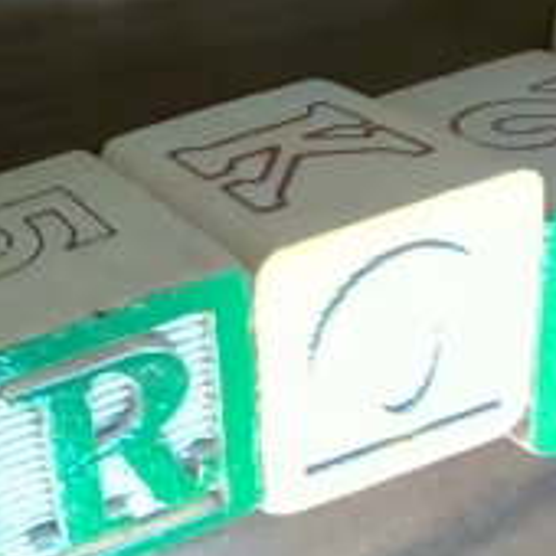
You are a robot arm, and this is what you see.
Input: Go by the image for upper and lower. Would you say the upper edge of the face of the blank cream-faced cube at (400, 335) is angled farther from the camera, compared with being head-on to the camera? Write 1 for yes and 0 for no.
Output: 0
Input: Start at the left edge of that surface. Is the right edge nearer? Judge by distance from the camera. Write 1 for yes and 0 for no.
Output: 0
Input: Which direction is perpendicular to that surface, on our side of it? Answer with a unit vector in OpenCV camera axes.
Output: [0.57, 0.39, -0.72]
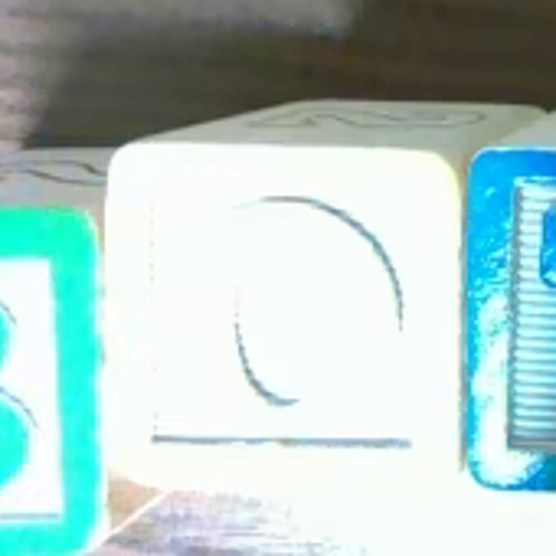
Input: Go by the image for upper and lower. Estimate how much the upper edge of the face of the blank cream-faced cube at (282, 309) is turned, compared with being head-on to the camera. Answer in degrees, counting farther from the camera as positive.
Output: -17
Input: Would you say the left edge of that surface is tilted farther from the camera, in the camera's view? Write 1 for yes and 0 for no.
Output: 1
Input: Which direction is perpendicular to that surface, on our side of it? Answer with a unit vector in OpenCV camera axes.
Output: [-0.48, 0.23, -0.84]
